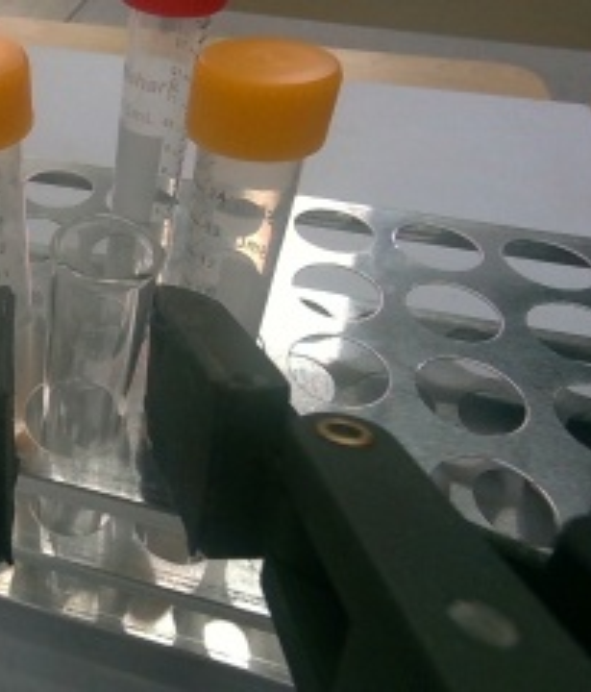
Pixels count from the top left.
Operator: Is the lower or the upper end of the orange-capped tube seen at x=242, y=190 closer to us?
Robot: upper
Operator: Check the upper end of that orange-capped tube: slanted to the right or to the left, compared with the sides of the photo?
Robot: right
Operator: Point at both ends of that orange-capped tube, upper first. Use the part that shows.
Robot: x=278, y=38 and x=211, y=324
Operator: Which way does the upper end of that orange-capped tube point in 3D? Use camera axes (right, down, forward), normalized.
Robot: (0.25, -0.67, -0.70)
